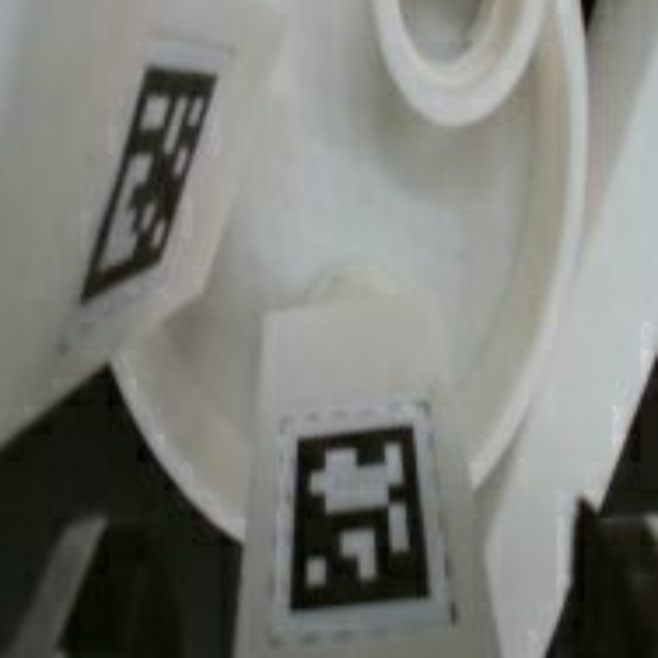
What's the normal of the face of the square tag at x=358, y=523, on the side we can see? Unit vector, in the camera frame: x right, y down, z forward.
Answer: [-0.07, -0.80, -0.60]
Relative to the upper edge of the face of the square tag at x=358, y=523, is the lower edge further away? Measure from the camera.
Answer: No.
